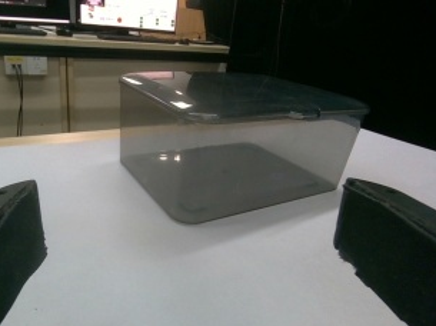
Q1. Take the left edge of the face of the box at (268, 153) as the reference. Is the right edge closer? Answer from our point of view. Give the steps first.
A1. Normal (right, down, forward): x=0.57, y=0.41, z=-0.71
Result: No

